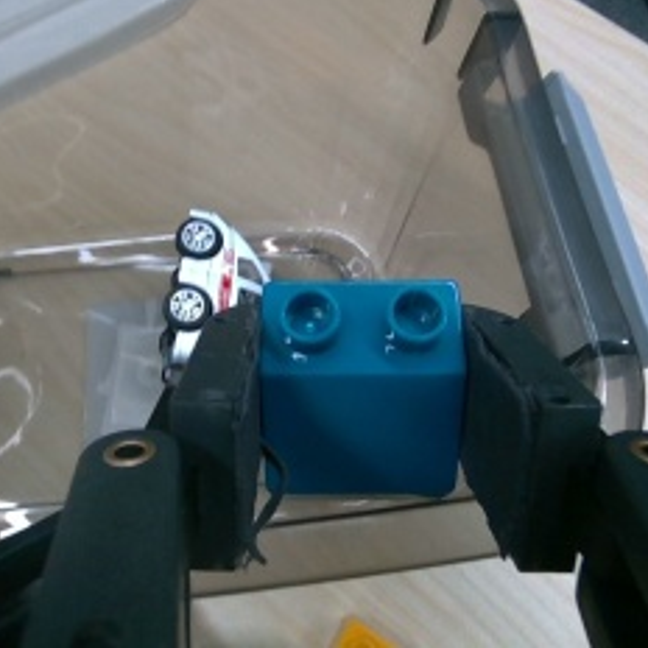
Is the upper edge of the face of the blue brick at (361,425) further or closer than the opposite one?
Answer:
Closer
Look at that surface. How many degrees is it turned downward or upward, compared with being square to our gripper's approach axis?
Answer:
1° down
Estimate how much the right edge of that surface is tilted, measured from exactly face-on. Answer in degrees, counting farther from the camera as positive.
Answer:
3
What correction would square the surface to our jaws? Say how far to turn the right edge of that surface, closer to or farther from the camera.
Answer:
Turn it 2° farther from the camera
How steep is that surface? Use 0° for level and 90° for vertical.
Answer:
43°
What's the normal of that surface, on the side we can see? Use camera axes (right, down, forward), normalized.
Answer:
[0.00, 0.34, -0.94]
